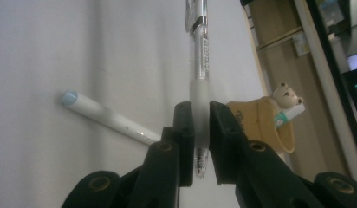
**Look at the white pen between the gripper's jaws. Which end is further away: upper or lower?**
the upper end

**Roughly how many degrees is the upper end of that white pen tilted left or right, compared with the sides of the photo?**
1 deg left

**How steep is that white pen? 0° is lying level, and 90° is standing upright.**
9 deg

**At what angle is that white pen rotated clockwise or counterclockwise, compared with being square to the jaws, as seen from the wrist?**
1 deg counterclockwise

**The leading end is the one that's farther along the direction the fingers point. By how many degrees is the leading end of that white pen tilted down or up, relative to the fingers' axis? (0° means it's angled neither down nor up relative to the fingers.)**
64 deg up

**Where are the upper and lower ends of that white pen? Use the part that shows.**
(198,0) and (201,178)

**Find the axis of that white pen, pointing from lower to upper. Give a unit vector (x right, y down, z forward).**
x=0.00, y=-0.99, z=0.15

